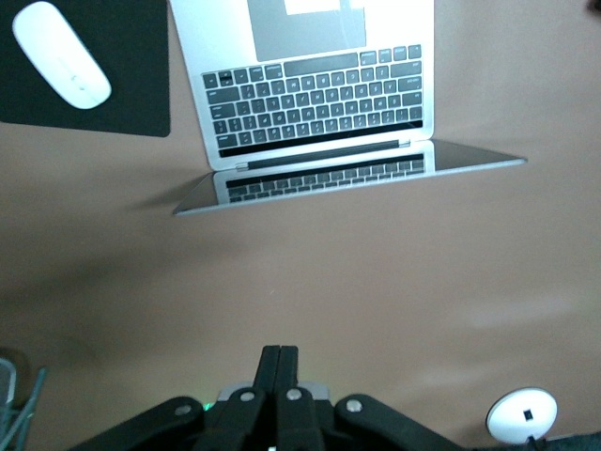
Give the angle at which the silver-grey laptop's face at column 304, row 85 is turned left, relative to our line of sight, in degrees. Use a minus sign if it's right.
-6
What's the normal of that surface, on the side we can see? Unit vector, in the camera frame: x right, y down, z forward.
x=0.09, y=0.37, z=-0.92
